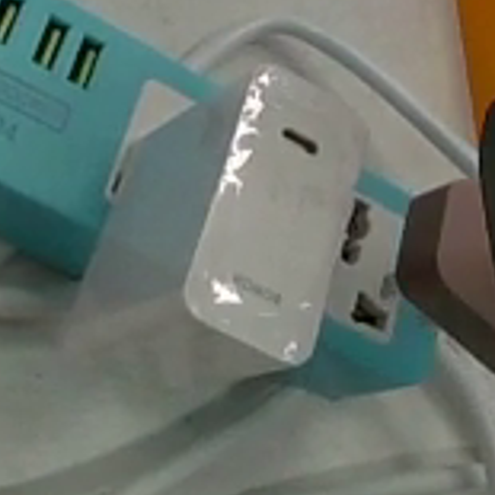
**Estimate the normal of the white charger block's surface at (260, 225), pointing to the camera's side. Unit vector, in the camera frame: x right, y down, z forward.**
x=0.52, y=-0.20, z=-0.83

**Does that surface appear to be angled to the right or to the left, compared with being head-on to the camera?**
Right.

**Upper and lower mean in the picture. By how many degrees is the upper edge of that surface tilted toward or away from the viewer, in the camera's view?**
14° away.

